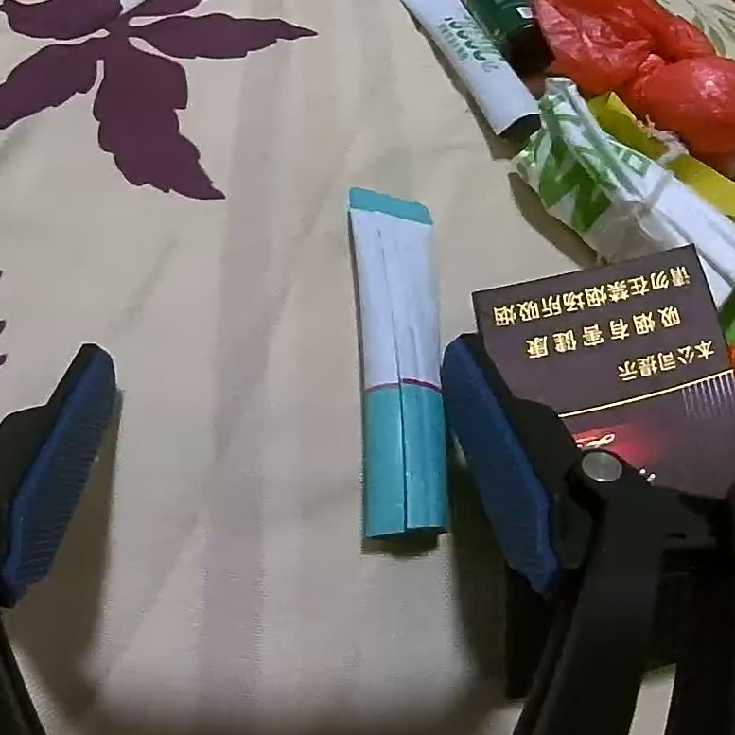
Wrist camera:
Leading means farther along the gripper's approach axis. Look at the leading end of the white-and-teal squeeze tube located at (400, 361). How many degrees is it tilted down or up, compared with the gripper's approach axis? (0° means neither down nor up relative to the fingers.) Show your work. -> Ends: upper (391, 185); lower (402, 536)
Axis, lower to upper (right, down, forward): x=-0.01, y=-0.91, z=0.42
Fingers: x=-0.15, y=-0.52, z=0.84
Result: 34° up
